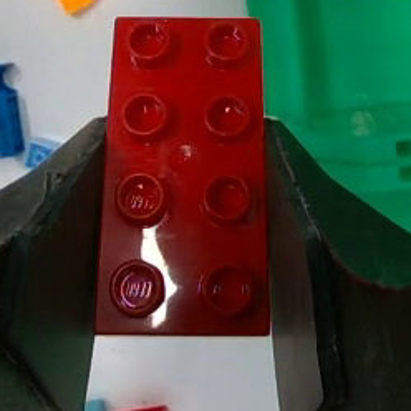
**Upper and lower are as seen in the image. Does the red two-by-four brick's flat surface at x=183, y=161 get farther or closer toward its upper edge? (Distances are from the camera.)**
Farther

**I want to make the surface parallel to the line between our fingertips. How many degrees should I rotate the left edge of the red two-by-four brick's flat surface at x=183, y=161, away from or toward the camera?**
Turn it toward the camera by 1°

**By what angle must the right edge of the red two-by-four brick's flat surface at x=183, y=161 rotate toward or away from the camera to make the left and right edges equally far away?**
Turn it away from the camera by 4°

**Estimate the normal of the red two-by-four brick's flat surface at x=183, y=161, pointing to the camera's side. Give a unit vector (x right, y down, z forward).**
x=-0.04, y=-0.24, z=-0.97

